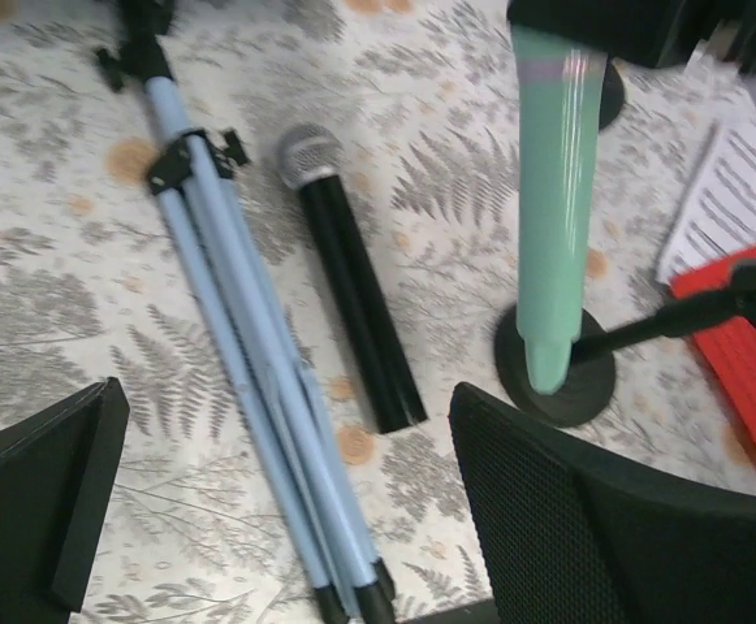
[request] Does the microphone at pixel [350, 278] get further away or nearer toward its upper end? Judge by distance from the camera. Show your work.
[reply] Ends: upper [296, 126]; lower [404, 428]
Axis, lower to upper (right, down, forward): [-0.34, -0.94, 0.11]
Result: Further away.
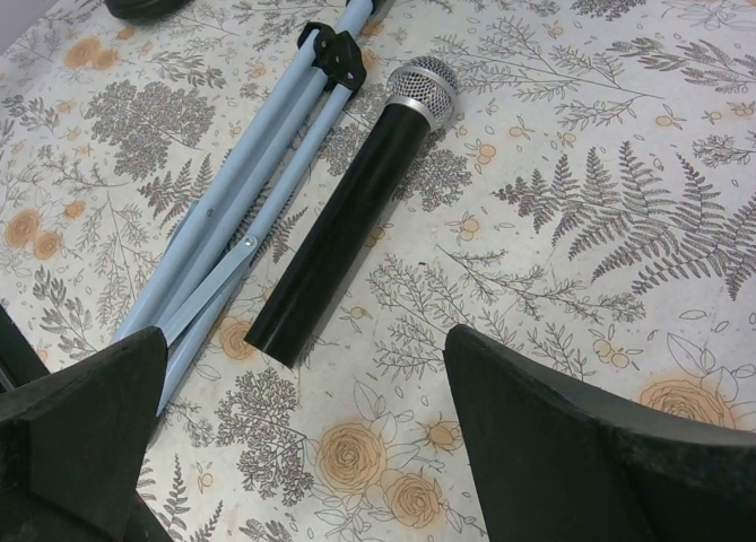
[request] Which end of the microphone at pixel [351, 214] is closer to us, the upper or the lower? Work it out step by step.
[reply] Ends: lower [267, 354]; upper [442, 61]
Axis, upper to lower (right, down, forward): [-0.48, 0.84, -0.25]
Result: Lower.
